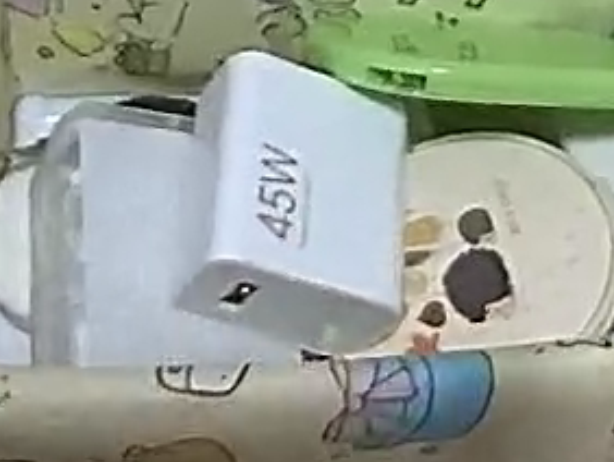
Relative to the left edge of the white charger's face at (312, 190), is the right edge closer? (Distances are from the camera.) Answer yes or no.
no
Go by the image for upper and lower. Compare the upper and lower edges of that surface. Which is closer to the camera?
lower
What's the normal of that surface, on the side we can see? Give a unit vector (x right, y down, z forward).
x=0.48, y=-0.44, z=-0.76
